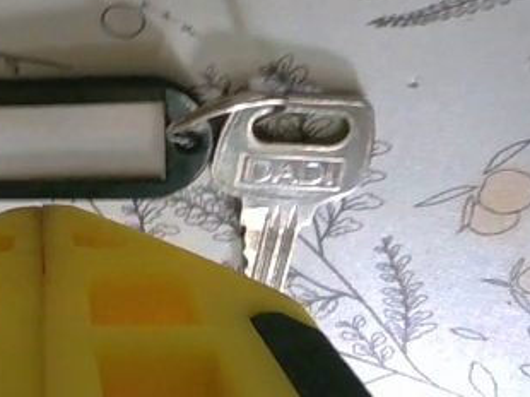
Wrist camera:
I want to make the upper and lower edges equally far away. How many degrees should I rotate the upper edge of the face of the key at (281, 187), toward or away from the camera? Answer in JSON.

{"turn": "away", "degrees": 42}

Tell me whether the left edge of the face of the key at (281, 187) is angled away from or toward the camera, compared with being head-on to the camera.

Toward

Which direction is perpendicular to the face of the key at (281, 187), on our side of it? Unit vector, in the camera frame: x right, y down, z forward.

[0.25, 0.65, -0.71]

